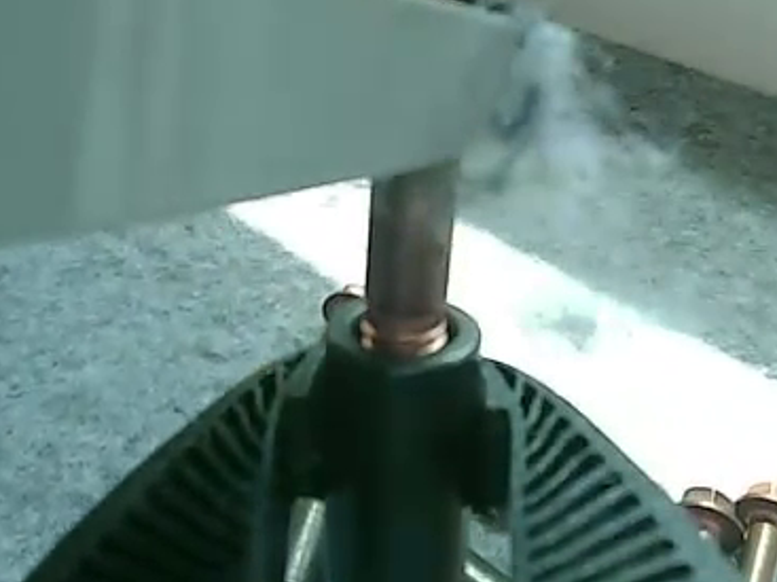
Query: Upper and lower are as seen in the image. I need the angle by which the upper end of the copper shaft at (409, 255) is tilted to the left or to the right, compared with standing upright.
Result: Right by 5 degrees
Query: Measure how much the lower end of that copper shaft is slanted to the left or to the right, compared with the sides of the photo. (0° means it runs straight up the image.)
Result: Left by 8 degrees
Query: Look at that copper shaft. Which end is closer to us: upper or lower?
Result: Upper
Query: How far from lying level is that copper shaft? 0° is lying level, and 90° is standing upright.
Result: 75 degrees
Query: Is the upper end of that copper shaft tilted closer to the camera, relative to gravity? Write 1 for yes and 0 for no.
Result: 0
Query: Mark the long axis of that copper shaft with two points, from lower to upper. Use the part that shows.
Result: (395, 354) and (422, 157)
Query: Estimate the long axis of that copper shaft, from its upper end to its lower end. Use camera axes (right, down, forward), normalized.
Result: [-0.11, 0.90, 0.42]
